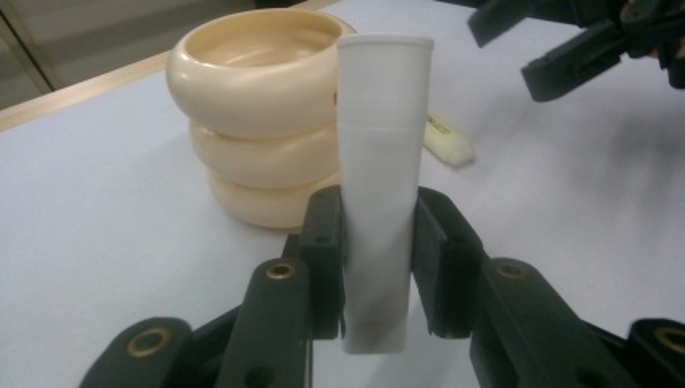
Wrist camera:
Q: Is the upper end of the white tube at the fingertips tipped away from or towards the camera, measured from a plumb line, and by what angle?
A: 29 deg away
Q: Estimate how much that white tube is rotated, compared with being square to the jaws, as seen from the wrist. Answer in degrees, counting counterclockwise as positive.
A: -1
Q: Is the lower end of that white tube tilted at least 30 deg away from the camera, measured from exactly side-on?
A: no
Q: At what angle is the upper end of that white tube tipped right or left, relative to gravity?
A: 1 deg left
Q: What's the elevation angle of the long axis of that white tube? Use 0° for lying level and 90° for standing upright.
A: 61 deg
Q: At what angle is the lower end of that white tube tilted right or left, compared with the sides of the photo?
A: 3 deg left
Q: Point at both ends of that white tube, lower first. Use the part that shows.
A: [372, 355] and [387, 34]
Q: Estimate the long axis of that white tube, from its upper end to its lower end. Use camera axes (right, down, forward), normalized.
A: x=-0.01, y=0.96, z=0.28
